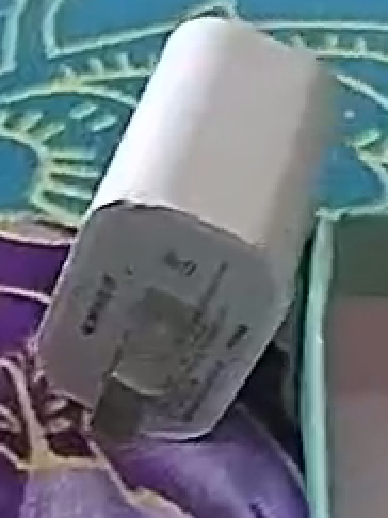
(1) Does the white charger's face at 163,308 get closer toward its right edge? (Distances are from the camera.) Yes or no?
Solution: Yes
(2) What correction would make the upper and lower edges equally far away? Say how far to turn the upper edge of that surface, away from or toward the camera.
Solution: Turn it away from the camera by 41 deg
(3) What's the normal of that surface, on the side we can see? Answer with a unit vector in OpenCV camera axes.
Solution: [-0.25, 0.60, -0.76]
